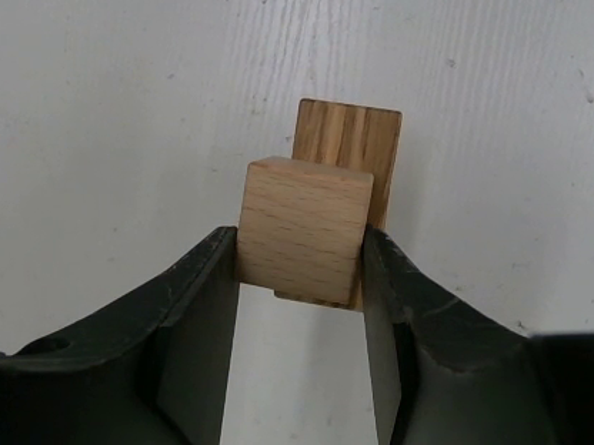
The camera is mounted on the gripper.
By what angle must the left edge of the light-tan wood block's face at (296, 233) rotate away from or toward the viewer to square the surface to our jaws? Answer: Turn it 6 deg toward the viewer
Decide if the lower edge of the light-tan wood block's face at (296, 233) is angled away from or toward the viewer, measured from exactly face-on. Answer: Away from the viewer
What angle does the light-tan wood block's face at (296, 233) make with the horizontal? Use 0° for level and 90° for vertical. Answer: 0 deg
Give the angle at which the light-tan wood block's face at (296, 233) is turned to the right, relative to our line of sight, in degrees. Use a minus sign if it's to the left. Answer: -8
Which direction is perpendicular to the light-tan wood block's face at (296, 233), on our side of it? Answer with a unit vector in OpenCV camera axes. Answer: [-0.14, 0.18, -0.97]
